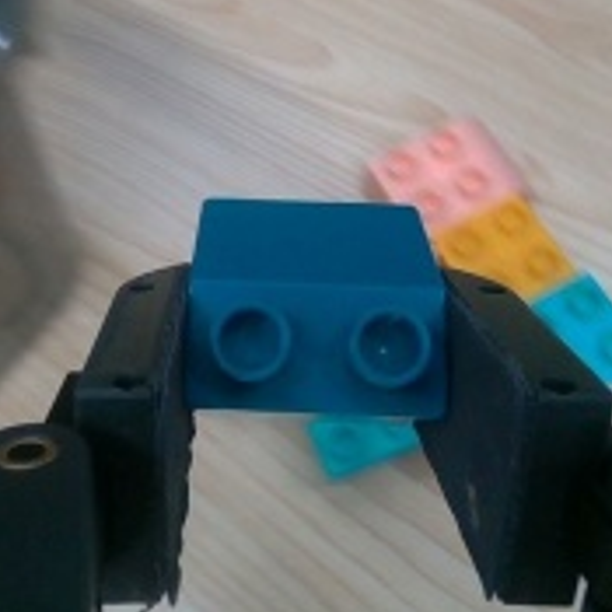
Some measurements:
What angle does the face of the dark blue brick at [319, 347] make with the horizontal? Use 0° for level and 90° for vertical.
28°
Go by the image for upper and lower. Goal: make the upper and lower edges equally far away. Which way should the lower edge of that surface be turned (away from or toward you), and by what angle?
Turn it 11° toward me
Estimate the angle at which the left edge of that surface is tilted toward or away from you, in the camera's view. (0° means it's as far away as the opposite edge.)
3° toward me
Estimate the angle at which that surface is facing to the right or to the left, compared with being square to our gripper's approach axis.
4° to the left
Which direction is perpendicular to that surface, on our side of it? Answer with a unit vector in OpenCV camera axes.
x=0.03, y=0.14, z=-0.99
